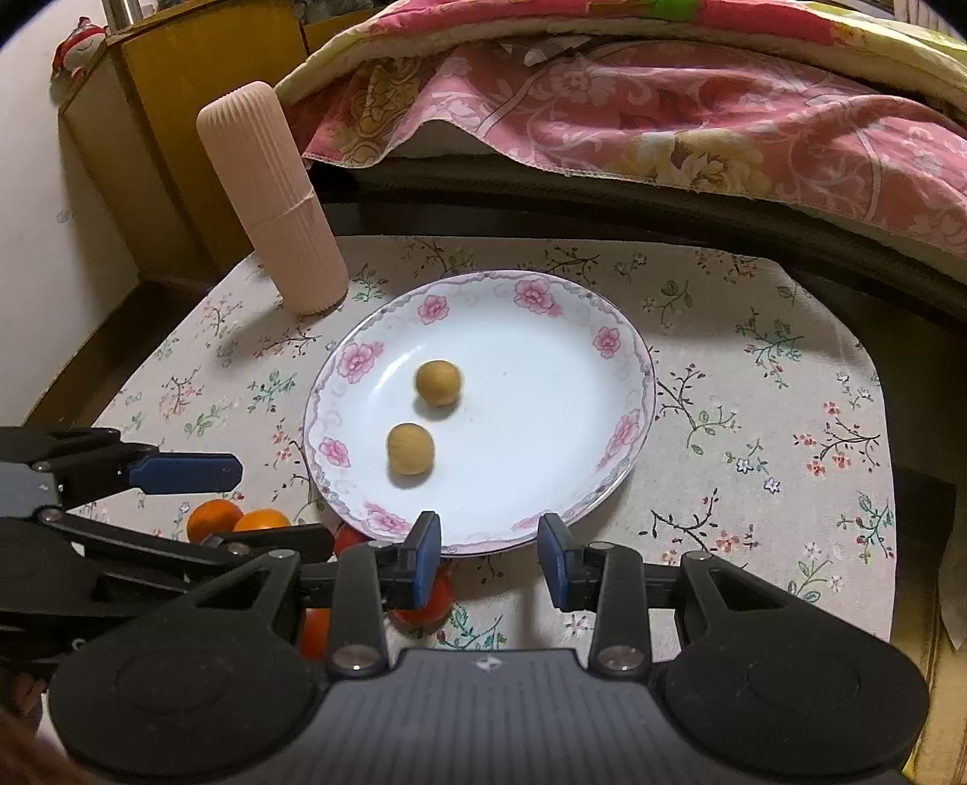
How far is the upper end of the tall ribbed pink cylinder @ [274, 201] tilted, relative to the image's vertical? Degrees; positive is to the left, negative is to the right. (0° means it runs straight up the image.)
25
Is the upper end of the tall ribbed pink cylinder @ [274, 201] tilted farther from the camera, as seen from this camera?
No.
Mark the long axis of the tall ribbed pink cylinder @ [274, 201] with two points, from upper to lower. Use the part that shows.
[228, 94] and [327, 309]
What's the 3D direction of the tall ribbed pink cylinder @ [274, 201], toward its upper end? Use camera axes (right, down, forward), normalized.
[-0.16, -0.62, -0.77]
